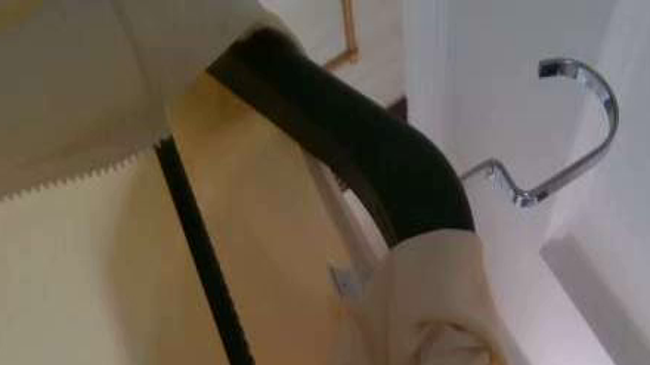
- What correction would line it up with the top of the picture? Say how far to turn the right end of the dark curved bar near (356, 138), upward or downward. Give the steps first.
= Ends: right (470, 232); left (222, 30)
Result: Turn it up by 39 deg
